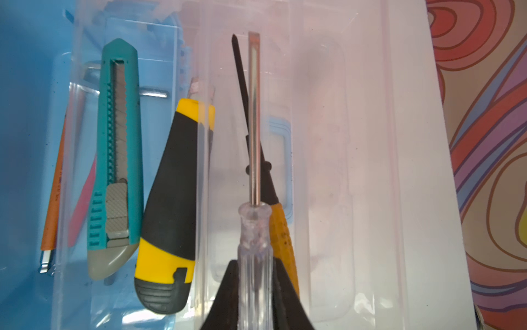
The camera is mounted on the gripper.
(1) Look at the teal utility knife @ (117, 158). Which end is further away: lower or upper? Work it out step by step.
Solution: Ends: lower (113, 276); upper (121, 39)
Axis, upper to lower (right, down, forward): x=0.07, y=0.99, z=-0.13
Result: The upper end.
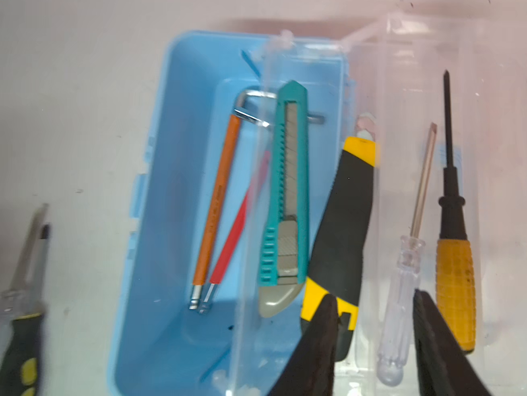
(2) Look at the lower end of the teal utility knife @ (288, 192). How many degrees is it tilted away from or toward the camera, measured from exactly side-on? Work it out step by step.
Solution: Ends: lower (283, 316); upper (293, 81)
Axis, upper to lower (right, down, forward): x=-0.04, y=1.00, z=-0.09
Result: 7 degrees toward the camera.
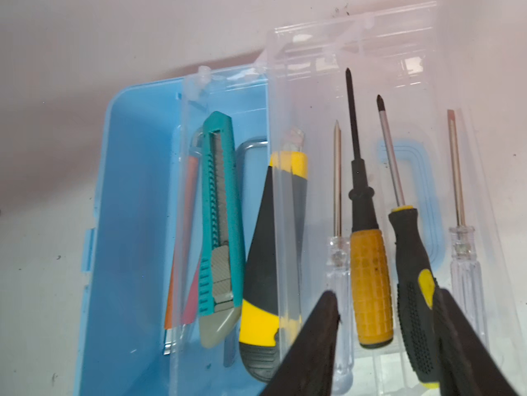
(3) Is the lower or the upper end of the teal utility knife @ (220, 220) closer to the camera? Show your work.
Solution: Ends: upper (216, 111); lower (225, 343)
Axis, lower to upper (right, down, forward): x=-0.11, y=-0.97, z=0.23
Result: The lower end.
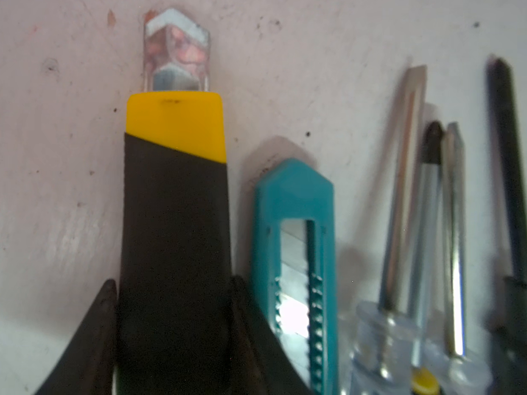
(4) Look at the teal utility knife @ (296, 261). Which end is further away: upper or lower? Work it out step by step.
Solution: Ends: lower (306, 392); upper (288, 158)
Axis, upper to lower (right, down, forward): x=0.05, y=0.95, z=0.30
Result: The lower end.
